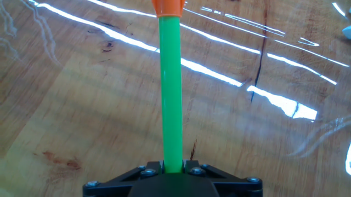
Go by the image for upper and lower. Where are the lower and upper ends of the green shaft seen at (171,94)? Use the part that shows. (174,172) and (169,16)
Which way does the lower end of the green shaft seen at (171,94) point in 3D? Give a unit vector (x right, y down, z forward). [0.03, 0.99, 0.10]
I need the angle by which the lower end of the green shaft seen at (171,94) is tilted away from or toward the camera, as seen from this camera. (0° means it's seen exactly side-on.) 5° away
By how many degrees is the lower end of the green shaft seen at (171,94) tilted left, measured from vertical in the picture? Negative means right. -2
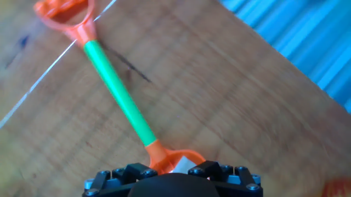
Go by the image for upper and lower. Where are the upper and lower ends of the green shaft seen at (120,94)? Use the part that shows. (88,42) and (151,143)
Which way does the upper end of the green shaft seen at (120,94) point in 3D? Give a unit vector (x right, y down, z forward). [-0.53, -0.85, 0.03]
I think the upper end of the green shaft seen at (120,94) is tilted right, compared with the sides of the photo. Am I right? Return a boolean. False
